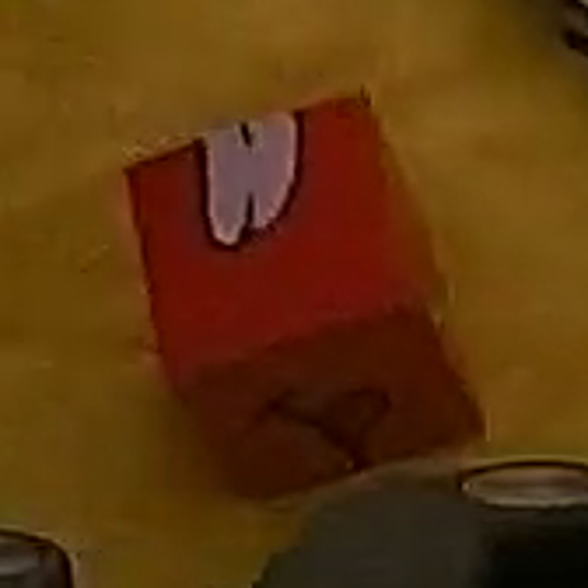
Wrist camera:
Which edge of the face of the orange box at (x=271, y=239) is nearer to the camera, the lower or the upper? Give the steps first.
Normal (right, down, forward): x=-0.24, y=-0.49, z=-0.83
Result: The lower edge.
